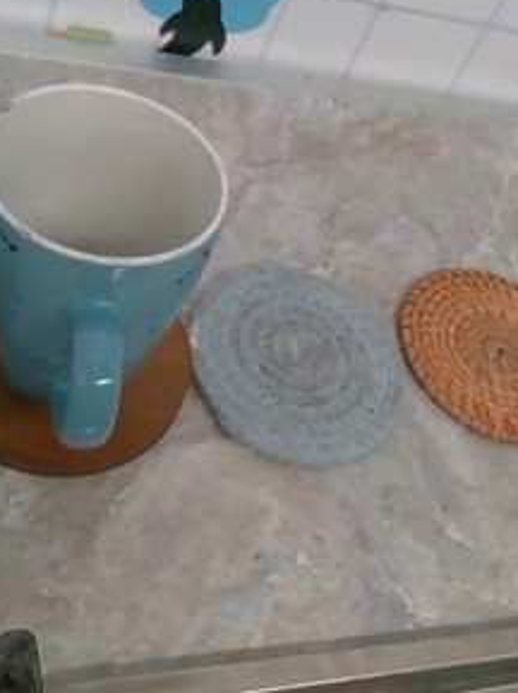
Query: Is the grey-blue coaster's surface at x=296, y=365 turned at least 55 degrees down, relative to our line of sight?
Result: no
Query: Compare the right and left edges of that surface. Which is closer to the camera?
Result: left
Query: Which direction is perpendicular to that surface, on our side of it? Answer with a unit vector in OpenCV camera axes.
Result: x=0.30, y=-0.58, z=-0.75
